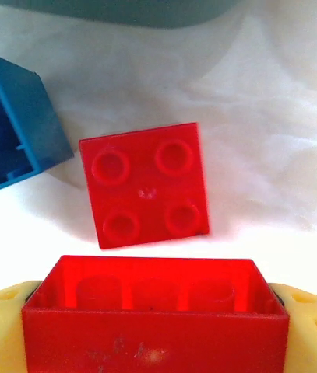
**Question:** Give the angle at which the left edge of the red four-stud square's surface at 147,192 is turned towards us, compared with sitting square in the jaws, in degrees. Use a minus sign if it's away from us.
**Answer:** 0

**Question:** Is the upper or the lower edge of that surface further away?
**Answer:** Lower

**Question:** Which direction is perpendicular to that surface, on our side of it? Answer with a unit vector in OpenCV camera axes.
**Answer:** (0.02, 0.17, -0.99)

